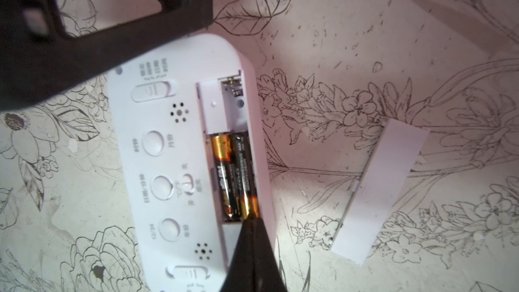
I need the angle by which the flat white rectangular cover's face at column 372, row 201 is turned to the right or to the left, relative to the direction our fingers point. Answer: 10° left
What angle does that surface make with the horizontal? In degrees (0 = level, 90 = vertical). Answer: 1°
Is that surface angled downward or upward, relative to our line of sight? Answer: Down
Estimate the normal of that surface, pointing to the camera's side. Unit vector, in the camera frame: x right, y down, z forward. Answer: x=-0.14, y=0.23, z=-0.96
